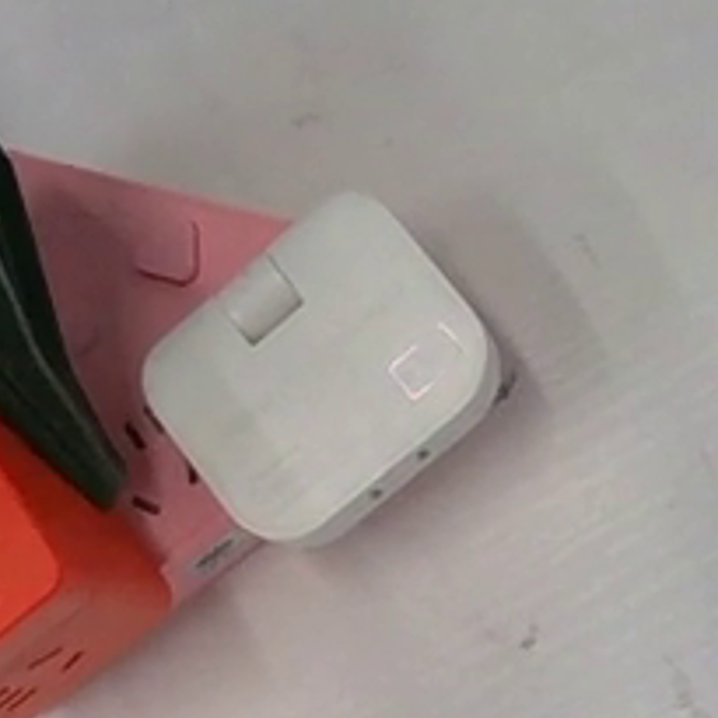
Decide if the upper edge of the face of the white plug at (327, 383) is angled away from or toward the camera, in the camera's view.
away from the camera
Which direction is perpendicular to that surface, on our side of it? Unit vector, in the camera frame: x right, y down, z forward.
x=-0.28, y=-0.29, z=-0.91
